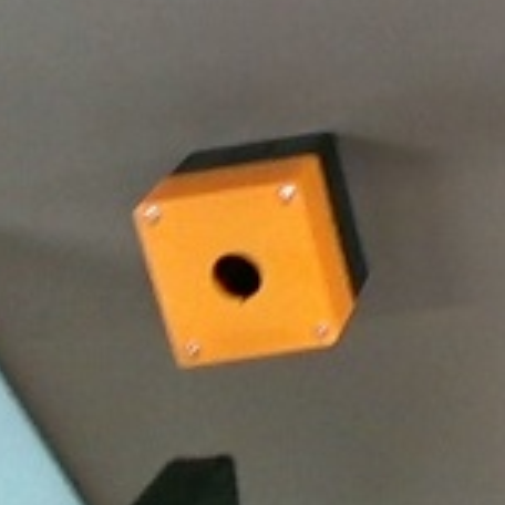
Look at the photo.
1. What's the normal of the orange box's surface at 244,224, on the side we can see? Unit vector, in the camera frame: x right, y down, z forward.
x=-0.28, y=0.42, z=-0.86
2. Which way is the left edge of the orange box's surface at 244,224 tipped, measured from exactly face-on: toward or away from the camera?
away
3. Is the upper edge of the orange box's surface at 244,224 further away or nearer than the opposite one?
nearer
